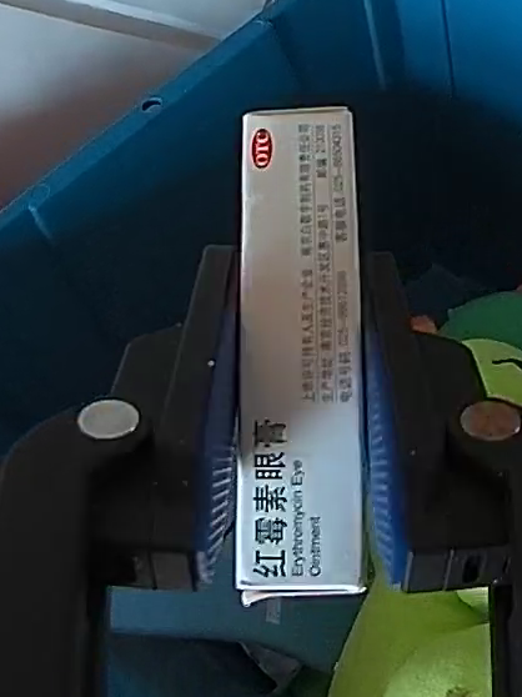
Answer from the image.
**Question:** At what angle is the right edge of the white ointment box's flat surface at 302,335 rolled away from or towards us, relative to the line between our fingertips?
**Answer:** 7° towards

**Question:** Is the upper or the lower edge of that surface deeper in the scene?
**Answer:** Upper

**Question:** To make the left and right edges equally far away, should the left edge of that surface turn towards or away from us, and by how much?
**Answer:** Turn it 6° towards us

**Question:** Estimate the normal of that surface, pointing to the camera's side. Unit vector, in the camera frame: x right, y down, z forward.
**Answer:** [-0.15, -0.28, -0.95]

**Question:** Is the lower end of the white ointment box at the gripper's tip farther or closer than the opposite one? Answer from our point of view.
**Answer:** Closer

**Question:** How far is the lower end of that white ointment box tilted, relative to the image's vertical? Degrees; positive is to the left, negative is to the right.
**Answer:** 0

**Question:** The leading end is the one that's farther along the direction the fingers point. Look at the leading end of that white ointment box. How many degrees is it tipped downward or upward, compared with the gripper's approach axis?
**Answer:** 39° up

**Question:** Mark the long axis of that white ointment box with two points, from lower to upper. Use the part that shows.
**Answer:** 298,604 and 301,107

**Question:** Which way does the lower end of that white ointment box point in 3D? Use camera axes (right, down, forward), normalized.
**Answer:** [-0.03, 0.96, -0.26]

